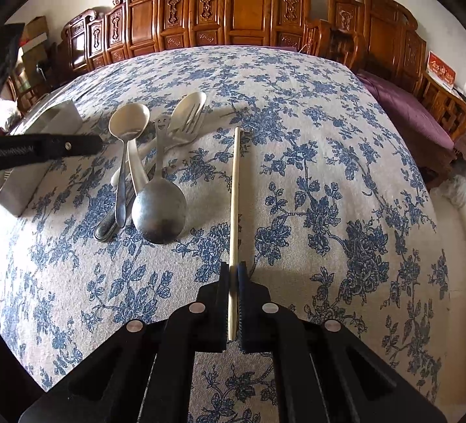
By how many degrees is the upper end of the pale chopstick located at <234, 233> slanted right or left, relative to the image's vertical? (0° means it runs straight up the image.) 1° right.
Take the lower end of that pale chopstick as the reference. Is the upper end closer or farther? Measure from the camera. Farther.
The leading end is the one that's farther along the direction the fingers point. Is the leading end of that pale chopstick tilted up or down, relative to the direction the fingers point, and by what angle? 46° up.
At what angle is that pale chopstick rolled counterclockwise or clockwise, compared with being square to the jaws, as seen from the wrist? 1° clockwise.
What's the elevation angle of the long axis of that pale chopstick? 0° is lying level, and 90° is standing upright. 0°.
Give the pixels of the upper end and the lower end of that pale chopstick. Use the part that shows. <236, 126> and <232, 340>
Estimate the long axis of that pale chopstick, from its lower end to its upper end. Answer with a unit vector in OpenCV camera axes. (0.02, -0.85, 0.53)
